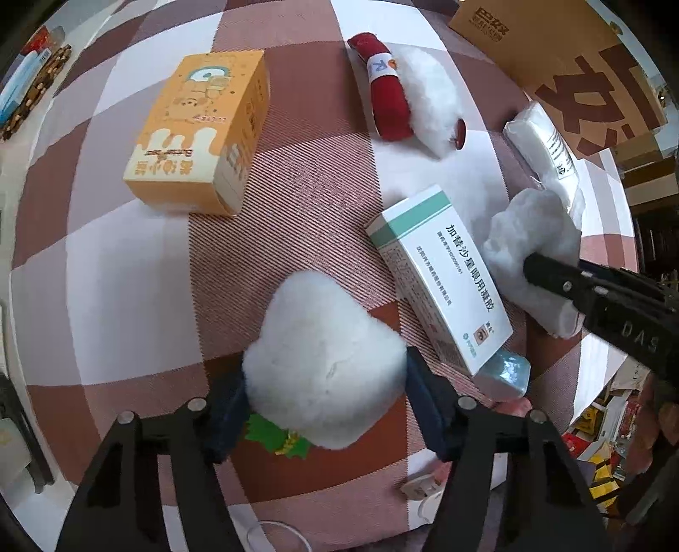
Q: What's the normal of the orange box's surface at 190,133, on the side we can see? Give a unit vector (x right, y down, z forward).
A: x=0.18, y=-0.05, z=-0.98
